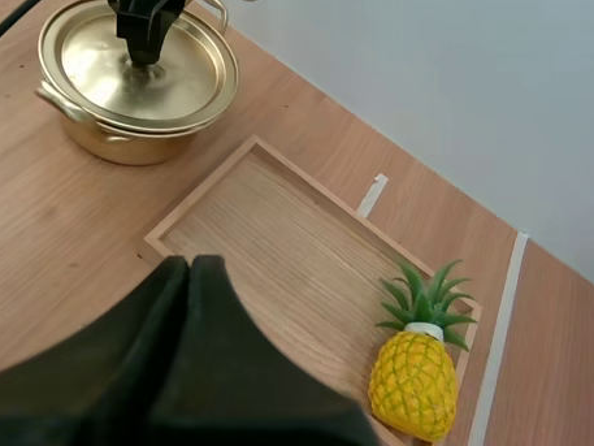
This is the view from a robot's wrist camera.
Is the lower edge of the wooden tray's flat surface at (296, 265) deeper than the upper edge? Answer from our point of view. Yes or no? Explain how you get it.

Normal (right, down, forward): [0.39, -0.49, -0.78]
Result: no

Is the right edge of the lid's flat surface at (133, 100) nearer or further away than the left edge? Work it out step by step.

Normal (right, down, forward): [0.39, -0.51, -0.76]
Result: further away

